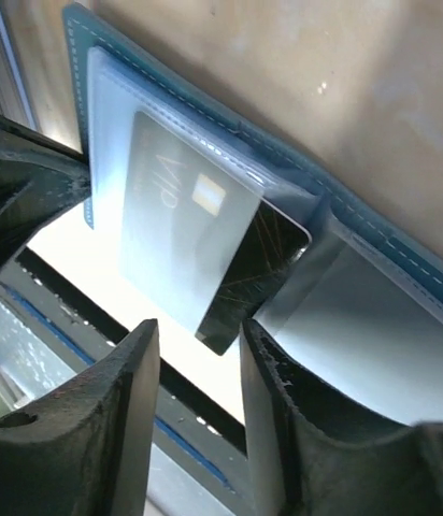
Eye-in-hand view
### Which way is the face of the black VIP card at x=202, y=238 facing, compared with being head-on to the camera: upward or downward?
down

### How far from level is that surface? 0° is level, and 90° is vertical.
2°

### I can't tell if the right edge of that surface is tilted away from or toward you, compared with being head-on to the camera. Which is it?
toward

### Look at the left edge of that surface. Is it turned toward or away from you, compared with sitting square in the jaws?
away

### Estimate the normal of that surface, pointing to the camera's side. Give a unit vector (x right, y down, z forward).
[-0.58, 0.60, -0.55]

